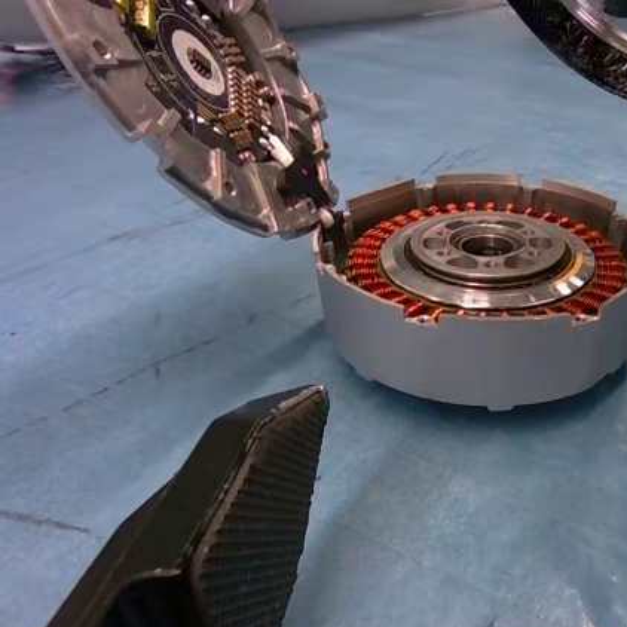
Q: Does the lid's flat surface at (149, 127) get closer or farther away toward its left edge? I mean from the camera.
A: Closer.
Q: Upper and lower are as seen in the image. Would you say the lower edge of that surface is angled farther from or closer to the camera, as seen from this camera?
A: Closer.
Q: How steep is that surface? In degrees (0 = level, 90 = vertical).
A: 58 degrees.
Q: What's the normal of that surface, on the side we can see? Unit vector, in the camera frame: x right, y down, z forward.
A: [0.76, -0.42, -0.49]
